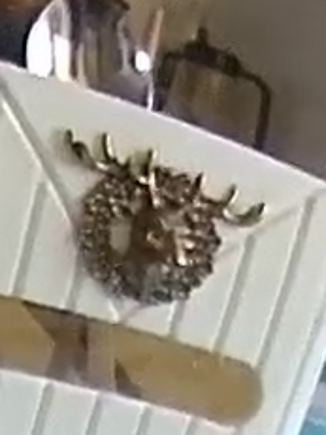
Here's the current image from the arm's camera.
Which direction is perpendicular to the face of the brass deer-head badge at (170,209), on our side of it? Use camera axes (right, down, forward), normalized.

(0.48, 0.23, -0.85)

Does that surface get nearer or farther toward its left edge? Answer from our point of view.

Nearer.

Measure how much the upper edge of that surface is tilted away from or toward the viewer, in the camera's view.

15° toward.

